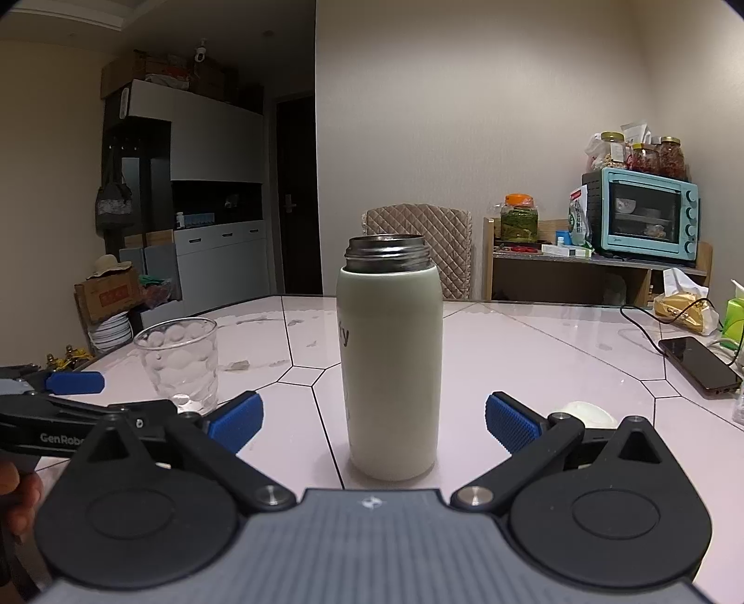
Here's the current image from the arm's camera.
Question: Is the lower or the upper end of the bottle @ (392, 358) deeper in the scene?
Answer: Lower

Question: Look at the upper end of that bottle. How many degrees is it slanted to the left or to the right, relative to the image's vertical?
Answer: Left by 1 deg

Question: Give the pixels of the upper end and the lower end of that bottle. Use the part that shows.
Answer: (389, 233) and (394, 482)

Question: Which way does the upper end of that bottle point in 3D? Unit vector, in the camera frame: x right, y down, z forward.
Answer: x=-0.04, y=-0.98, z=-0.22

